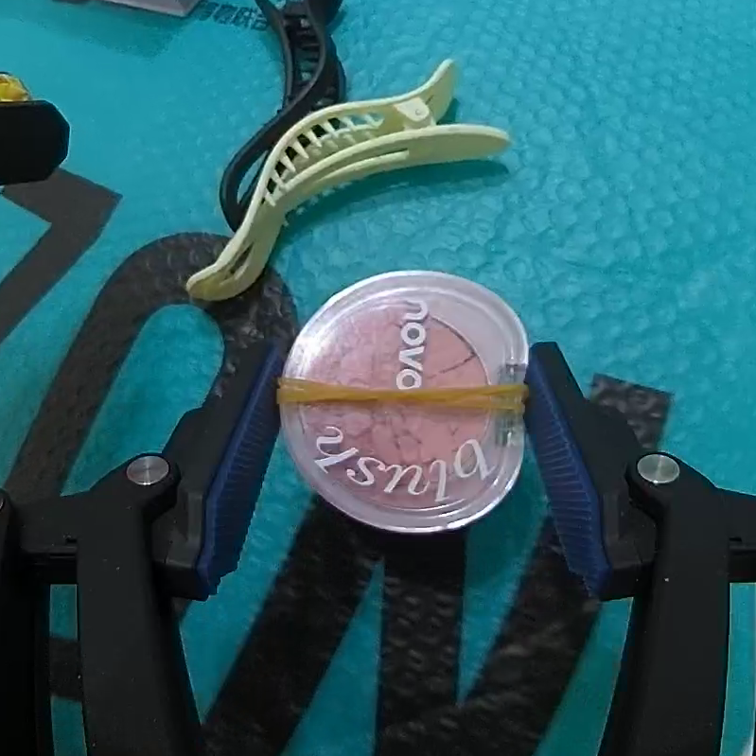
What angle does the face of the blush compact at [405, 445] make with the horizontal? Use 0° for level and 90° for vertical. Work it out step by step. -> Normal (right, down, forward): x=-0.08, y=-0.22, z=-0.97
Up: x=-0.17, y=-0.19, z=-0.97
Result: 5°.
